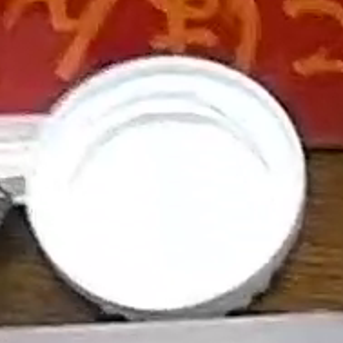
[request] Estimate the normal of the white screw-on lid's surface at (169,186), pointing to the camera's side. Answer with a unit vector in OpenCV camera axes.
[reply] x=-0.18, y=-0.40, z=-0.90
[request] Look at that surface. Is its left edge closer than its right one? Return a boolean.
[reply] false
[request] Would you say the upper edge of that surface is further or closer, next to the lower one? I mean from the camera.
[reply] further
